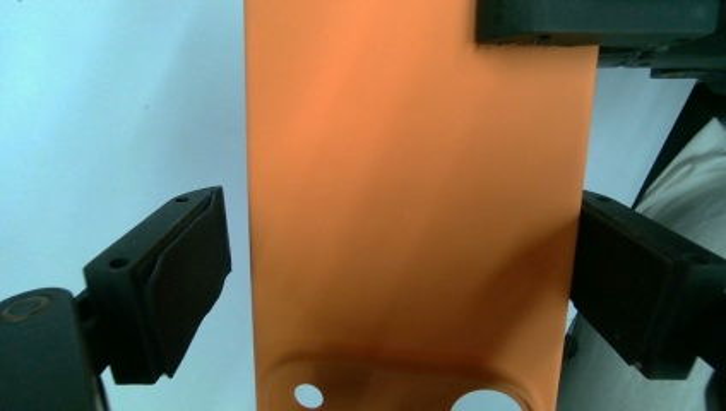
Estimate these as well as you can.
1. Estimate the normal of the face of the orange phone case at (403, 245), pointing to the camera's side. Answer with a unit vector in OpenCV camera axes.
(-0.05, 0.25, -0.97)
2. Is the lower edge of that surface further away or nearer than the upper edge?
further away
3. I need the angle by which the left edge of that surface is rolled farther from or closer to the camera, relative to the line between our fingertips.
farther by 3°
